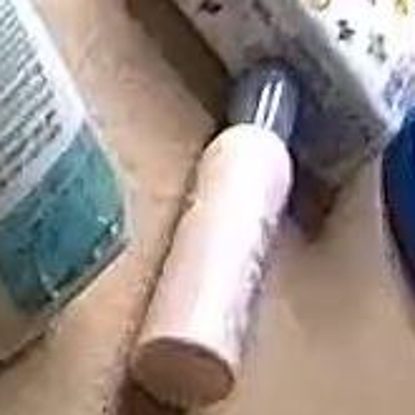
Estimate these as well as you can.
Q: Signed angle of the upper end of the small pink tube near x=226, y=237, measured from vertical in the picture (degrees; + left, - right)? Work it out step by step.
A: Ends: upper x=274, y=66; lower x=169, y=406
Result: -17
